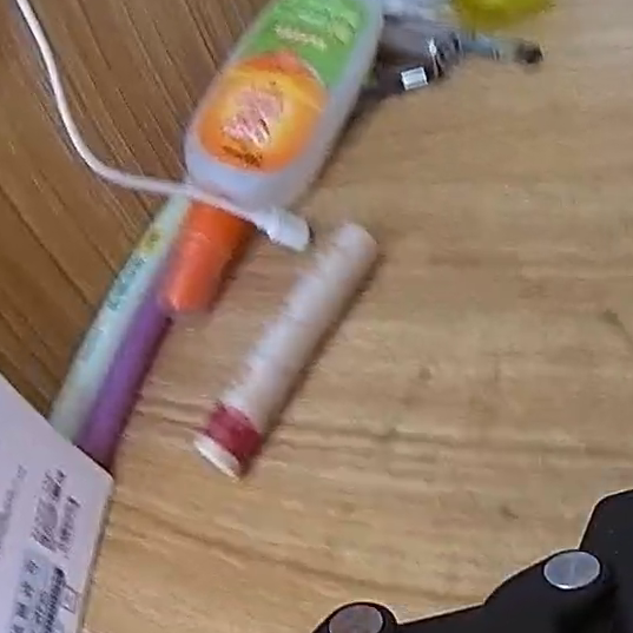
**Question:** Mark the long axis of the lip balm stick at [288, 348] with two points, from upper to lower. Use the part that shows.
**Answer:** [367, 231] and [218, 471]

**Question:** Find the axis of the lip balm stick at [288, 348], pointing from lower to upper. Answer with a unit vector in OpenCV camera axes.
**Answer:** (0.55, -0.78, 0.31)

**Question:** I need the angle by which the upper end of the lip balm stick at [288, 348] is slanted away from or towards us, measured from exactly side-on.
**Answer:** Away from us by 15°.

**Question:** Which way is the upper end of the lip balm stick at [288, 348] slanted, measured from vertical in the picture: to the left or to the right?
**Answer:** To the right.

